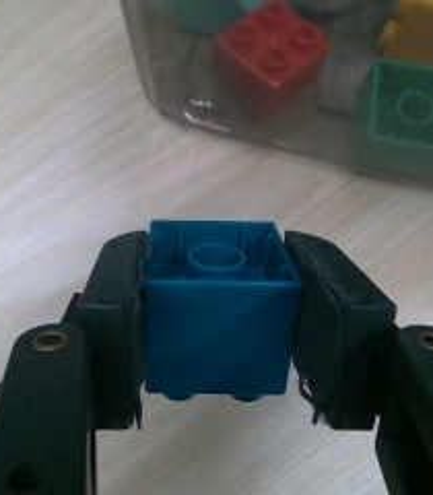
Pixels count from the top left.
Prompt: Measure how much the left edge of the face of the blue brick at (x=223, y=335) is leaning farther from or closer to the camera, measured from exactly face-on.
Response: 4 degrees closer

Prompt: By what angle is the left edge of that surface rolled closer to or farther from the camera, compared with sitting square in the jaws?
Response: 2 degrees farther

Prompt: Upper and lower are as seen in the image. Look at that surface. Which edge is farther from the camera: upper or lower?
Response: Lower

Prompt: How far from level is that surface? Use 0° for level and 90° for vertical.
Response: 35 degrees

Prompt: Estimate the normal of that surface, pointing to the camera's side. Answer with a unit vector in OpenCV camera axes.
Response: [0.05, 0.27, -0.96]

